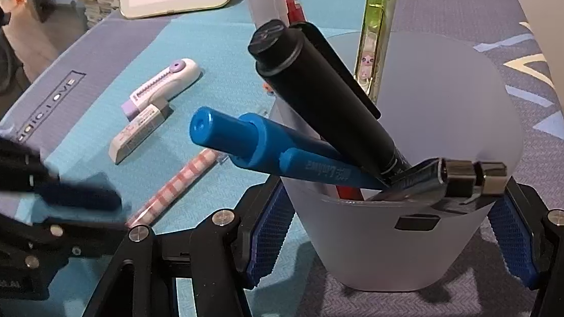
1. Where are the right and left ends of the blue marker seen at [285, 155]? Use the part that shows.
[384, 182] and [190, 119]
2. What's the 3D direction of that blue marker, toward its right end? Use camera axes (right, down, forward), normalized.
x=0.78, y=0.23, z=0.58
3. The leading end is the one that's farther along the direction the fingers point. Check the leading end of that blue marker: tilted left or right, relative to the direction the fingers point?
Right.
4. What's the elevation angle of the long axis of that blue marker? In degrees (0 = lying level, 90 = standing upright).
48 deg.
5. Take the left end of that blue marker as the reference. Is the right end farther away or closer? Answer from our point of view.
Farther away.
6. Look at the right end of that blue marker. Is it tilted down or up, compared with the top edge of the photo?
Down.
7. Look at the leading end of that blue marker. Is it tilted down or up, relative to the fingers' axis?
Down.
